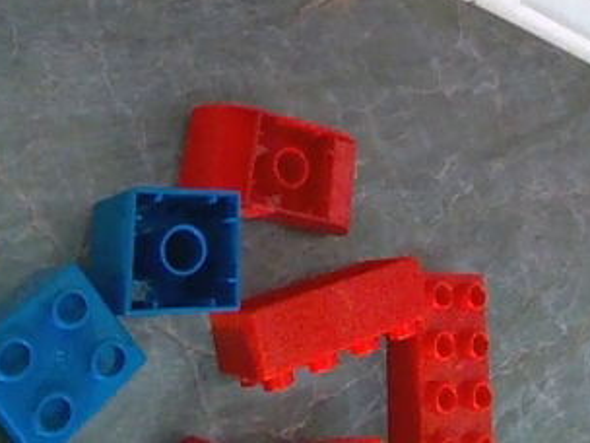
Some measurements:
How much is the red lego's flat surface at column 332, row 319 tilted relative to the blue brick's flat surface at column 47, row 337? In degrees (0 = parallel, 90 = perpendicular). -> 2 degrees
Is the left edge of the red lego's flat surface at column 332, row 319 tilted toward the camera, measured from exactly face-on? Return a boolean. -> true
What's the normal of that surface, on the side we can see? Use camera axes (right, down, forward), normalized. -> [0.49, -0.11, -0.87]
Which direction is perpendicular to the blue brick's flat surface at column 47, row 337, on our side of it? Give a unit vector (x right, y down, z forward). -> [0.49, -0.07, -0.87]
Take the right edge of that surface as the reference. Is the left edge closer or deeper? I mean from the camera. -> closer
